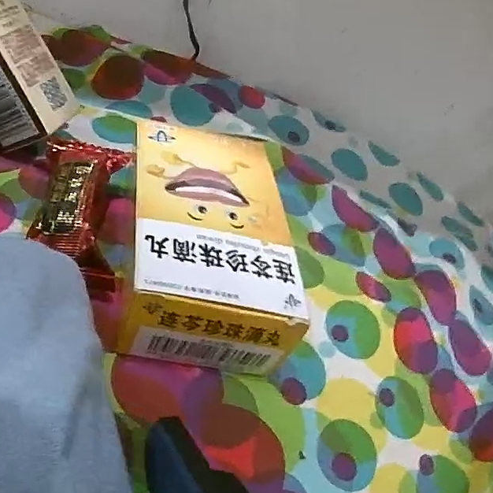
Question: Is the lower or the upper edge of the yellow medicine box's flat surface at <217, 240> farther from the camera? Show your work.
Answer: Normal (right, down, forward): (0.36, -0.69, -0.63)
Result: upper

